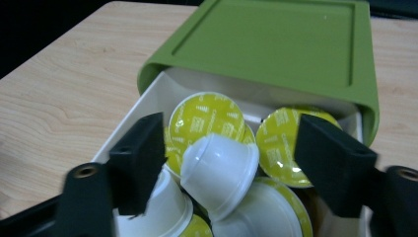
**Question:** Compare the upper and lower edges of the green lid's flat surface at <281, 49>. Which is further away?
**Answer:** the upper edge

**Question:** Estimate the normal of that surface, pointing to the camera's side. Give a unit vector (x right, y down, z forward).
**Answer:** [-0.09, -0.64, -0.76]

